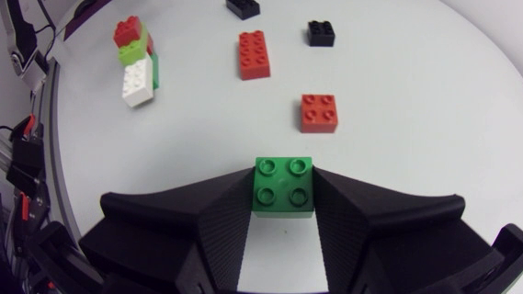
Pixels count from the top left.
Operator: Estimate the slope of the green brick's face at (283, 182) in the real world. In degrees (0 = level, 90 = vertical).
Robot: 5 degrees
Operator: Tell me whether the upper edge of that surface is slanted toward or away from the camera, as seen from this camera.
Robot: away from the camera
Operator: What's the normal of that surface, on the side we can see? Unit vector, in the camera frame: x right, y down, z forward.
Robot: [-0.15, -0.32, -0.94]
